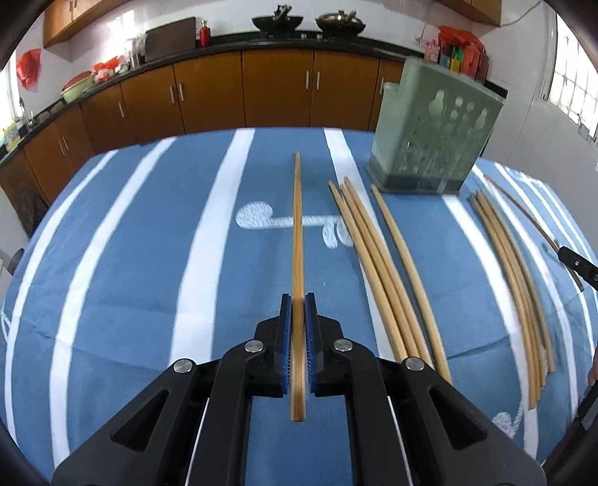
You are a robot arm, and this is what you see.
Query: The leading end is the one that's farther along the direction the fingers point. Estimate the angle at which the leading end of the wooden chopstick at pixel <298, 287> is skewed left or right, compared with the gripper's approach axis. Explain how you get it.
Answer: Ends: upper <297, 152>; lower <299, 421>
Axis, lower to upper (right, down, forward): x=-0.01, y=-0.75, z=0.66
Fingers: x=-0.01, y=-0.27, z=0.96
Result: 0°
